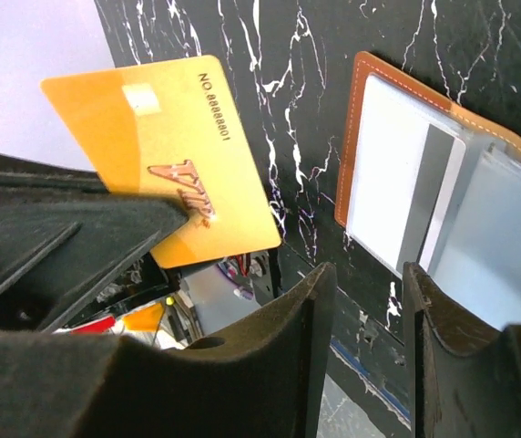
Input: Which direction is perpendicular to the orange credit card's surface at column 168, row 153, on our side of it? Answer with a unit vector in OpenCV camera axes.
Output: [-0.04, 0.62, -0.79]
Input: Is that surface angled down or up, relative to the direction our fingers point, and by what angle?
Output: Up by 10 degrees
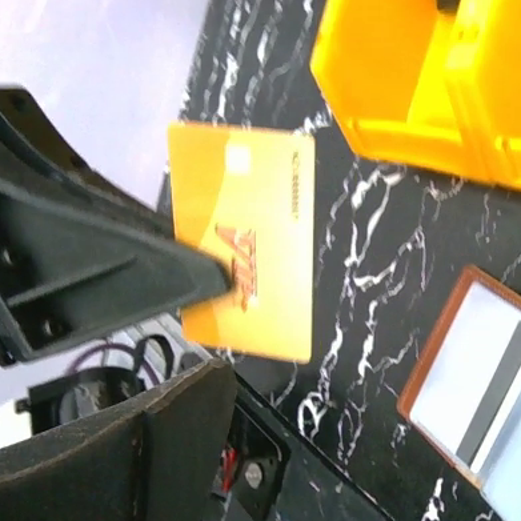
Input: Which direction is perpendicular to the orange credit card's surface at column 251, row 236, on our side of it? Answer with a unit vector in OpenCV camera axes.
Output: [-0.42, 0.28, -0.86]
